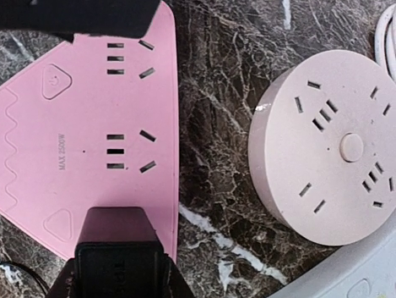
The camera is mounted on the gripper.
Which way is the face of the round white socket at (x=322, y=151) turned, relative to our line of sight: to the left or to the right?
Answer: to the right
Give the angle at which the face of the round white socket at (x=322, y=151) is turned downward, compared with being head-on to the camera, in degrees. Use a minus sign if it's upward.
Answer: 1
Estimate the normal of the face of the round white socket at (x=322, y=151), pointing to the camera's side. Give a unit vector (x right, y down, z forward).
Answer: [0.10, 0.01, -0.99]
